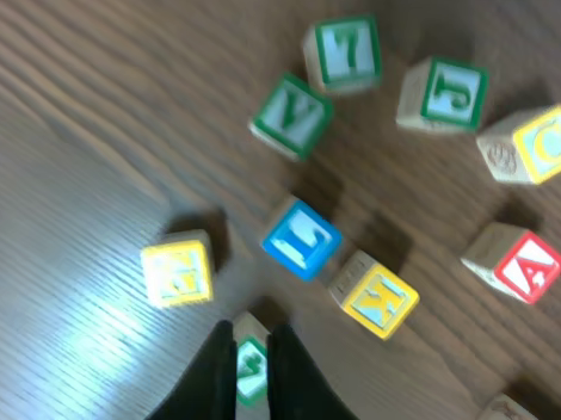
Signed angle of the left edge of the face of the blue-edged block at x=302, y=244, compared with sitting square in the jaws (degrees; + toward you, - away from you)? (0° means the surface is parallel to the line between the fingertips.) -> 2
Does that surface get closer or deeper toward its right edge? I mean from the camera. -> Deeper.
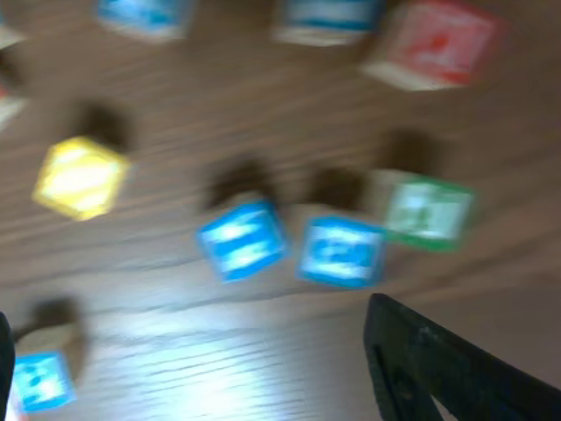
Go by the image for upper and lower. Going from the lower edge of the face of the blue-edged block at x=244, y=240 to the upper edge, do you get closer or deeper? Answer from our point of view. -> Closer.
